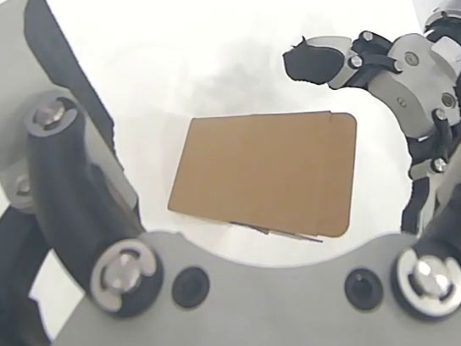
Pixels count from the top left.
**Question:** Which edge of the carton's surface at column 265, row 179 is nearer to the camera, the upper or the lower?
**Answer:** the lower edge

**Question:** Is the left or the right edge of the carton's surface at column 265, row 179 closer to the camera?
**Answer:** the right edge

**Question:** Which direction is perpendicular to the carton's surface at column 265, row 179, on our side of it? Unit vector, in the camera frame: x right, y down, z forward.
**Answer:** [-0.75, -0.18, -0.63]

